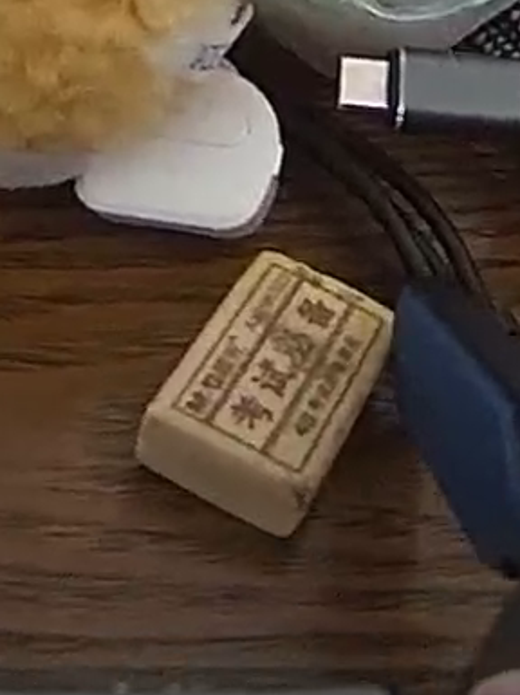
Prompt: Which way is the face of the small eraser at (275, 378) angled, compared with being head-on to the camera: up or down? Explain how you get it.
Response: Normal (right, down, forward): x=0.16, y=-0.52, z=-0.84
Result: up

